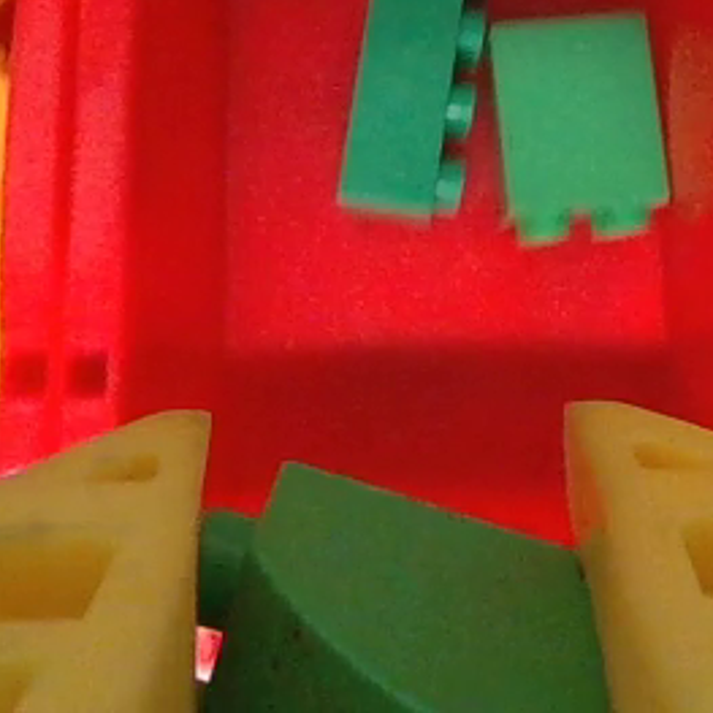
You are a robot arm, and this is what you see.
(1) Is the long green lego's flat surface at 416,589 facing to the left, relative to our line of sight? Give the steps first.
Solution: Normal (right, down, forward): [0.14, -0.91, -0.40]
Result: no
